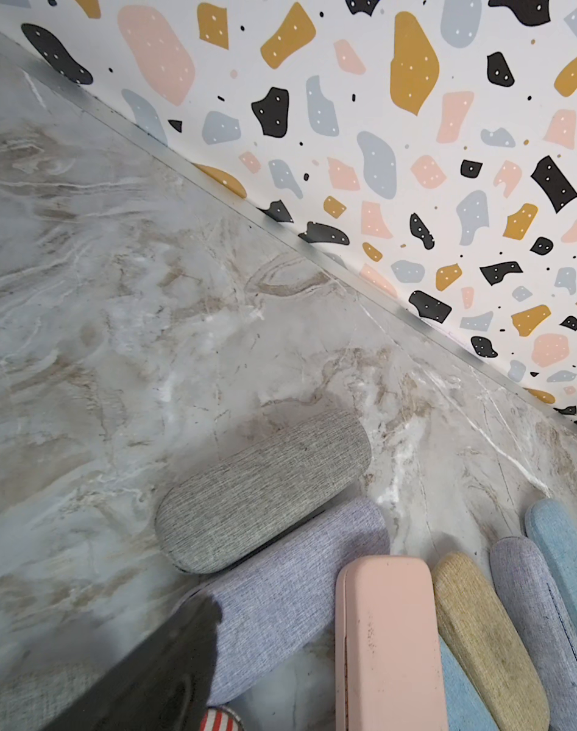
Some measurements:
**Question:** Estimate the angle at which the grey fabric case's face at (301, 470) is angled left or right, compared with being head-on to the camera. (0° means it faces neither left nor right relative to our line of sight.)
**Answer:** 24 degrees right

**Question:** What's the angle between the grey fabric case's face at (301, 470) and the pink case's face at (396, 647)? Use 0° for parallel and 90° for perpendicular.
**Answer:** 5 degrees

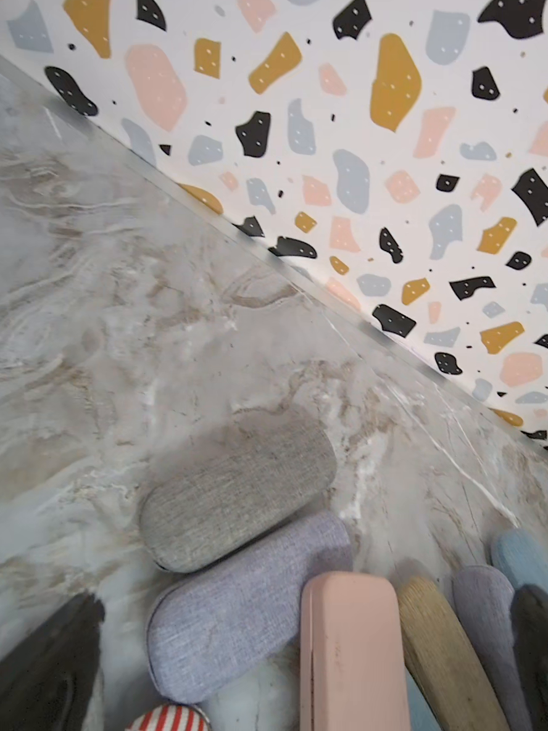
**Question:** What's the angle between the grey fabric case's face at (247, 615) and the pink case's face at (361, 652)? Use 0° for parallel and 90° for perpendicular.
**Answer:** 16 degrees

